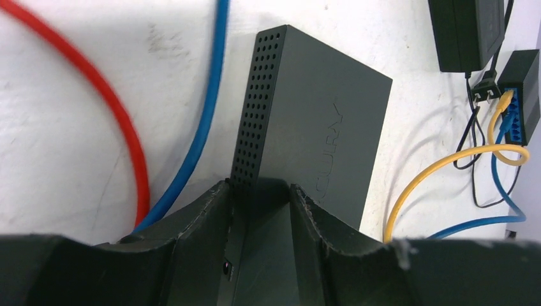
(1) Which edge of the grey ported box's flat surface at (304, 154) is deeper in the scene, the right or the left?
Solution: the right edge
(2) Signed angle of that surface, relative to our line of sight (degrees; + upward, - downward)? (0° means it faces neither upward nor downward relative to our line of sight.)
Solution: -13
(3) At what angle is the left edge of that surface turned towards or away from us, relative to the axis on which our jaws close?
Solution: towards us by 34°
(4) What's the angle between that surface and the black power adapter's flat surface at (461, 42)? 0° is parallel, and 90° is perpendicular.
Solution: 86°
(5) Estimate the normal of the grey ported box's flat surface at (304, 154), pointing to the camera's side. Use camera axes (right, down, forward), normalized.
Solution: (0.56, 0.17, -0.81)
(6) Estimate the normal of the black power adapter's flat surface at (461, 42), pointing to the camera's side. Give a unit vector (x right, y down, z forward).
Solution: (-0.63, 0.67, -0.38)
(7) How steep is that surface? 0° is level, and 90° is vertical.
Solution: 87°
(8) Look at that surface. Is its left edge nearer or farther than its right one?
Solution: farther
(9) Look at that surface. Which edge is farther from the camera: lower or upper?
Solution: the lower edge
